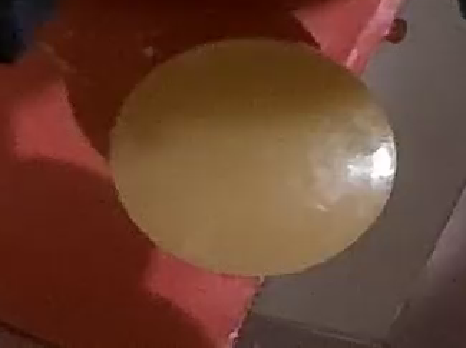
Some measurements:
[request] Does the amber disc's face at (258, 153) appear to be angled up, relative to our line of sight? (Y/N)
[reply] N
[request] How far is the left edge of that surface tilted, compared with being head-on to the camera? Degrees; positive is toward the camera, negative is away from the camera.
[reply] -2
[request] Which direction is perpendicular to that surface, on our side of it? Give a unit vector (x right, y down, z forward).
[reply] (-0.07, 0.40, -0.91)
